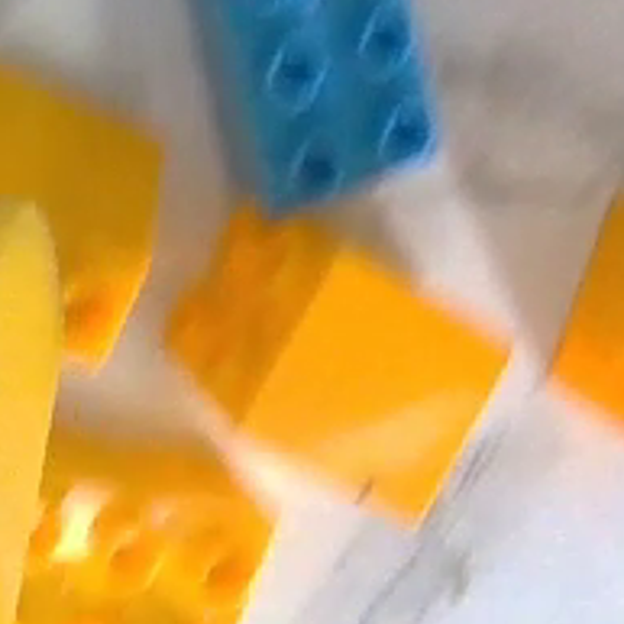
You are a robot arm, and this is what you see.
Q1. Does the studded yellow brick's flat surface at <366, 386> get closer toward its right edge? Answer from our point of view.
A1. No.

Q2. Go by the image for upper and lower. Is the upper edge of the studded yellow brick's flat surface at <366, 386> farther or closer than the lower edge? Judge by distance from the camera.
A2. Closer.

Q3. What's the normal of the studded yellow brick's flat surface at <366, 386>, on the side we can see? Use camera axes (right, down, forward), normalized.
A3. [0.39, 0.32, -0.86]

